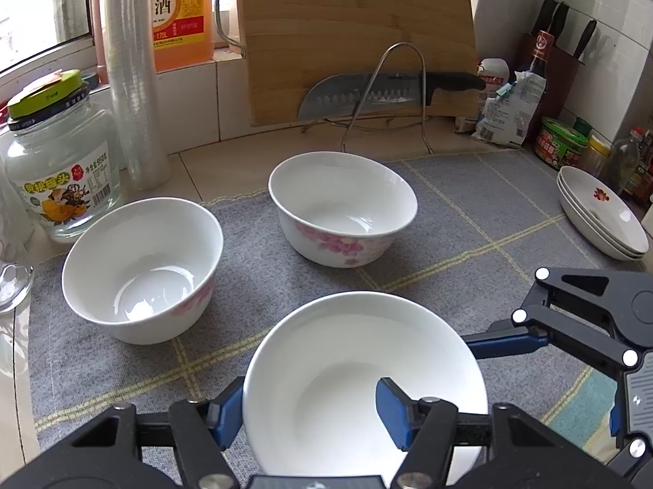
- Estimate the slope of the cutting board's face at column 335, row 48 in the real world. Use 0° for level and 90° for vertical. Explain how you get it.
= Normal (right, down, forward): (0.51, 0.31, -0.80)
Up: (0.12, -0.72, -0.68)
Result: 67 degrees.
